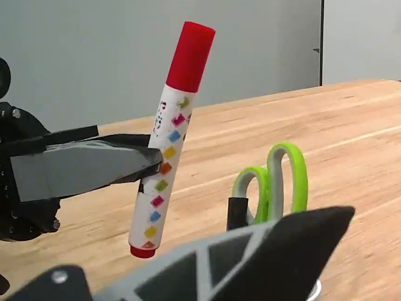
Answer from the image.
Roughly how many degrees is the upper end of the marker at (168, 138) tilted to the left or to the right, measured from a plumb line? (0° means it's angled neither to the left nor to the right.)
To the right by 18°
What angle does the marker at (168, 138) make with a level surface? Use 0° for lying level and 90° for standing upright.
71°
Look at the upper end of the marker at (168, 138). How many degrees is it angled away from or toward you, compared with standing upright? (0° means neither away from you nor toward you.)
Away from me by 5°
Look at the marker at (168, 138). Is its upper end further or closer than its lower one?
Closer
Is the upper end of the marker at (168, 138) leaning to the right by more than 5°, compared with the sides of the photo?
Yes
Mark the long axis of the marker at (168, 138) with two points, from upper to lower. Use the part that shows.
(200, 24) and (143, 258)
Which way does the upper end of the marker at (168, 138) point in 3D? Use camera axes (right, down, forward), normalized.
x=0.22, y=-0.93, z=-0.29
